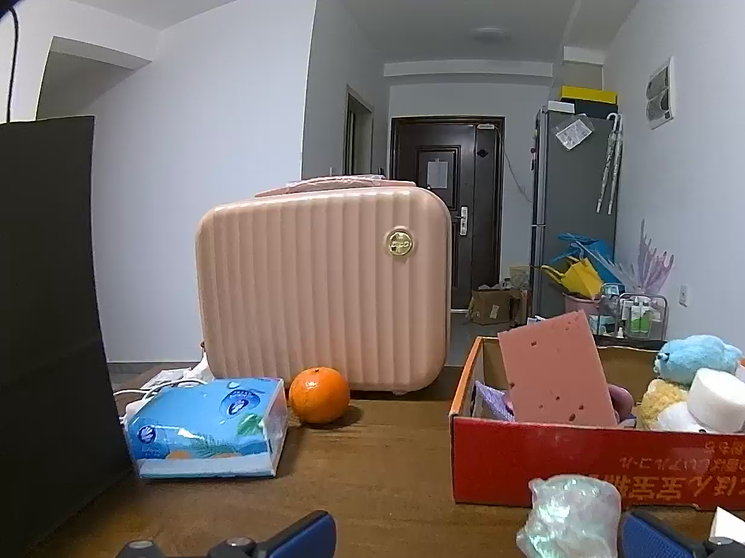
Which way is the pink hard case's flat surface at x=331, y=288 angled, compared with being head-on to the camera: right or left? left
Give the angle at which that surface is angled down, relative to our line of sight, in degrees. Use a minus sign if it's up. 8
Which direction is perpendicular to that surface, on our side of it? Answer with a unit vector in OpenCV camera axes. (-0.21, 0.11, -0.97)
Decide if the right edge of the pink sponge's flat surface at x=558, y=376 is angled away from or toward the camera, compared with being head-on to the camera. toward the camera
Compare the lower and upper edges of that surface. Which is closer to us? the lower edge
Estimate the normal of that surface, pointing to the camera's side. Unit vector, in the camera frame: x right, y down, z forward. (-0.50, -0.54, -0.67)
